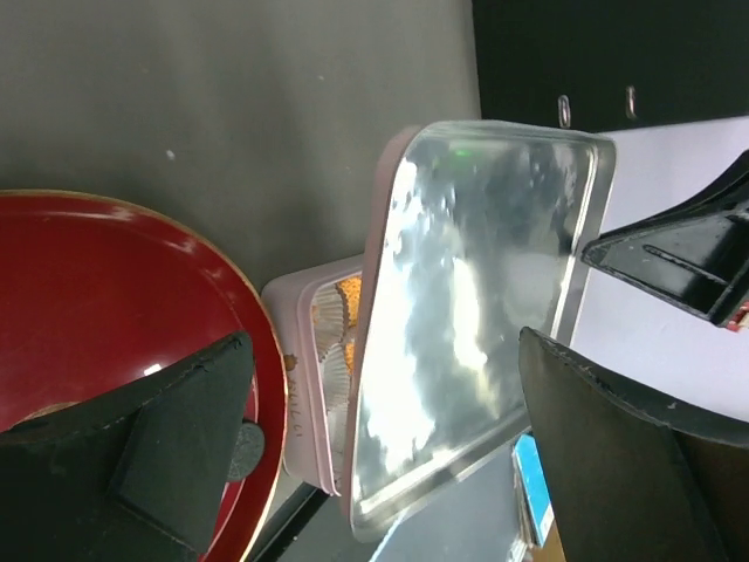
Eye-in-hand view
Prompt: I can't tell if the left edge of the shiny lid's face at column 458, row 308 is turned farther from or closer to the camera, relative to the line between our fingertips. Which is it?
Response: Closer.

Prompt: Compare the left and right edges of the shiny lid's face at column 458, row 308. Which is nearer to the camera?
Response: Left.

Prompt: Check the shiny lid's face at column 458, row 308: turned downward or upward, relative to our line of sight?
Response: Down.

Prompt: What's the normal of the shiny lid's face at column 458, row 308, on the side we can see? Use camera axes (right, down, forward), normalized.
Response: x=0.66, y=0.31, z=-0.69

